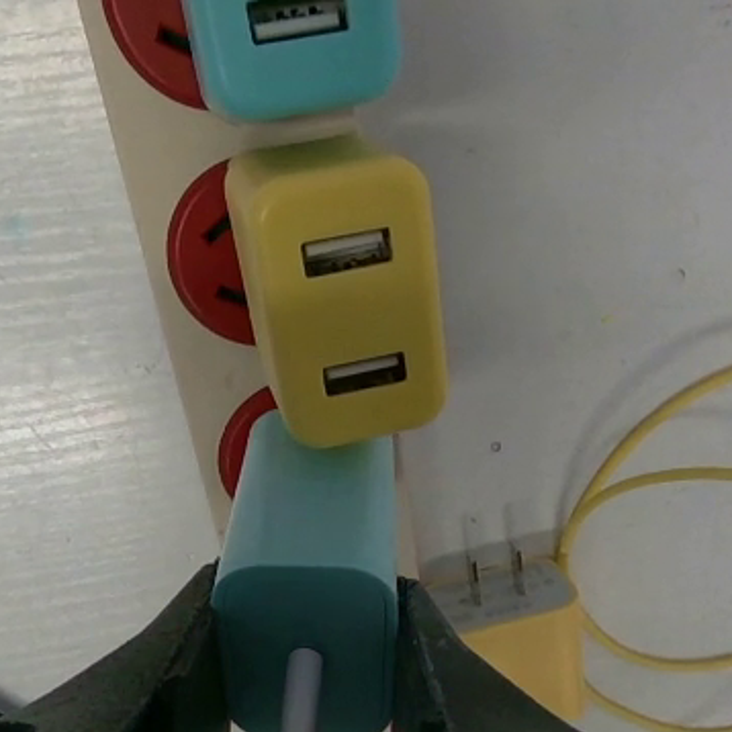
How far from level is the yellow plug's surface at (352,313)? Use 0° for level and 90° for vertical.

3 deg

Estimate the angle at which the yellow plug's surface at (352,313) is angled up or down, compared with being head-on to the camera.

18 deg down

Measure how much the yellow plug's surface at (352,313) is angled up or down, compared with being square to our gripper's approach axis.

20 deg up

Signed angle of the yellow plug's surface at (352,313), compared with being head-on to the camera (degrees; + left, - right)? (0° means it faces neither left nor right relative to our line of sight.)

-9

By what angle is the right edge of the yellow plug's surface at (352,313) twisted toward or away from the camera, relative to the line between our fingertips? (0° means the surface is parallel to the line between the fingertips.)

9 deg away

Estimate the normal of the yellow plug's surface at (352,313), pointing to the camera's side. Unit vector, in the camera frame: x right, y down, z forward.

x=0.16, y=0.36, z=-0.92

